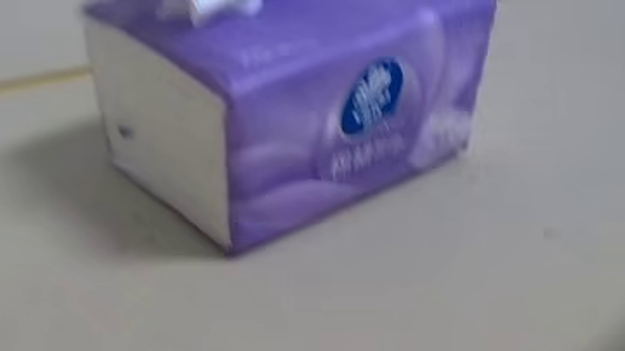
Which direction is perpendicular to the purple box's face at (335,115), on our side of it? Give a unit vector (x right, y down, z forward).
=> x=0.66, y=0.37, z=-0.65
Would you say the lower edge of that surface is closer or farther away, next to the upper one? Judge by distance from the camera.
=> Farther away
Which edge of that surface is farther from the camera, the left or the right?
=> The right edge
